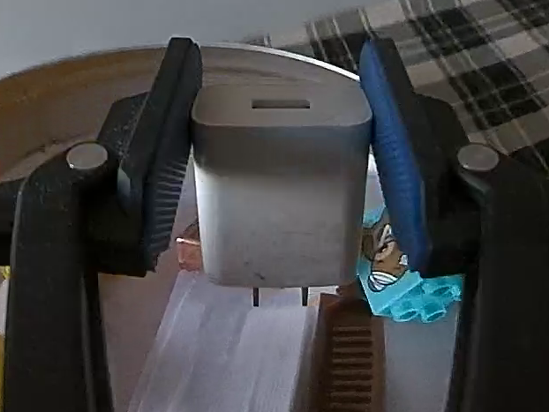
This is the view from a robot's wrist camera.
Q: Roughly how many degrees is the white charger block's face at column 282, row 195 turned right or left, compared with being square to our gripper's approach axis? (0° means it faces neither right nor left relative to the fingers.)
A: 1° left
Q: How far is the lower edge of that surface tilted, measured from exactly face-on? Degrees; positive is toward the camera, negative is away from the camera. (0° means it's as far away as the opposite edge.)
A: -33
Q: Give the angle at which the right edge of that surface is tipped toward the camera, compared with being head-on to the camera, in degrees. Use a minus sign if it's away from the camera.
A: 1
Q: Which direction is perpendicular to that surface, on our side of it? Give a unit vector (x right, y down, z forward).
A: x=-0.02, y=0.56, z=-0.83
